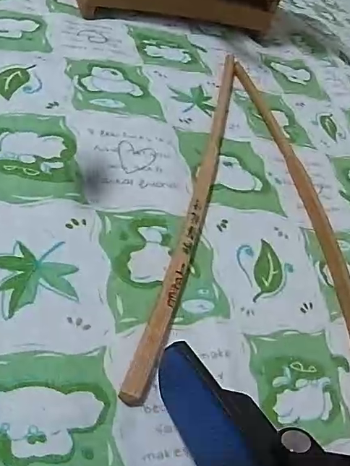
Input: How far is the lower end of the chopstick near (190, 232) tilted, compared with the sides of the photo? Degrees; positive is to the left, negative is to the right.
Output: 17
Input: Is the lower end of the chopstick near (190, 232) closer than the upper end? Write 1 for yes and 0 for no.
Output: 1
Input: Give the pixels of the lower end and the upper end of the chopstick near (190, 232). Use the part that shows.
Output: (126, 404) and (231, 55)
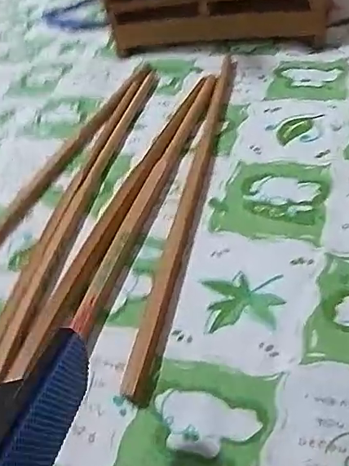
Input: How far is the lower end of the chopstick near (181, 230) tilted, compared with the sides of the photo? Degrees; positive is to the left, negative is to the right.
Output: 17
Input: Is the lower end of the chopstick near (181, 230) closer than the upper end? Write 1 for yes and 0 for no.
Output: 1
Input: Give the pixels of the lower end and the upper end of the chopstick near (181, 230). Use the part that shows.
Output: (132, 404) and (235, 57)
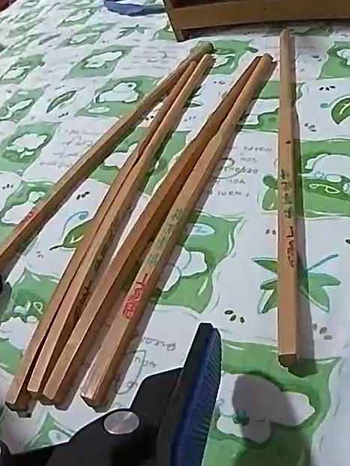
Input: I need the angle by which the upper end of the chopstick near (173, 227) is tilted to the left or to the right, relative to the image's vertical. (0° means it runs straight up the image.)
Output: right by 28 deg
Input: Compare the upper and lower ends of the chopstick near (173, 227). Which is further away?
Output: upper
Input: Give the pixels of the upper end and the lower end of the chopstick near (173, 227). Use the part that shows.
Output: (270, 56) and (87, 402)
